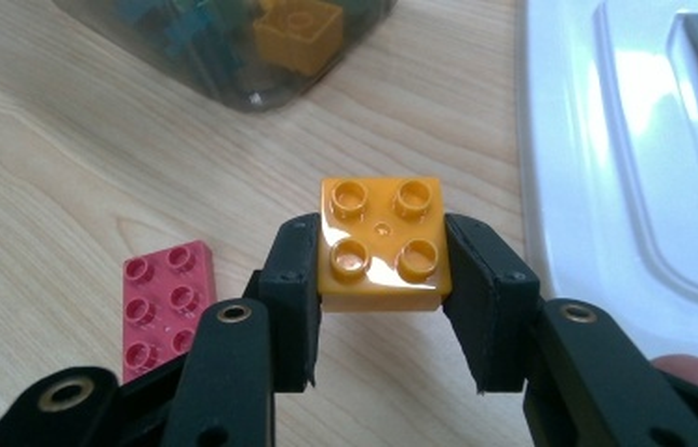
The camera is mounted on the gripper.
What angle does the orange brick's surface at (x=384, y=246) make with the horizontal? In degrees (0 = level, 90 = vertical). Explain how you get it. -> Normal (right, down, forward): (-0.01, -0.47, -0.88)
Up: (-0.09, -0.48, -0.87)
Result: 4°.
